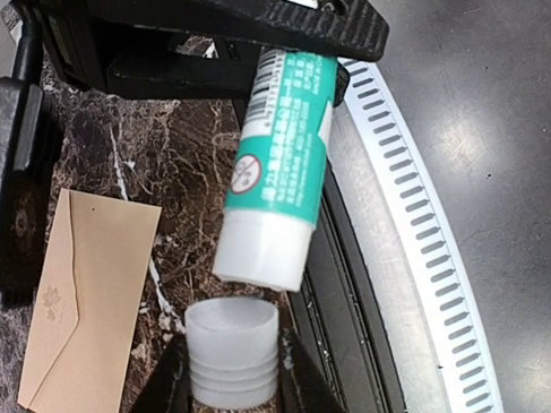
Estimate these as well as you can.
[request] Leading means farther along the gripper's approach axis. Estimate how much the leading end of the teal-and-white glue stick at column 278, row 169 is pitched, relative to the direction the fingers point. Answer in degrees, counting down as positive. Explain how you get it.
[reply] Ends: upper column 298, row 50; lower column 254, row 287
Axis, lower to upper (right, down, forward): (0.18, -0.96, 0.20)
Fingers: (-0.11, -0.55, 0.83)
Result: -46
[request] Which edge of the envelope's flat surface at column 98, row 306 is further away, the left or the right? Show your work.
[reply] Normal (right, down, forward): (-0.15, -0.22, -0.96)
Result: The left edge
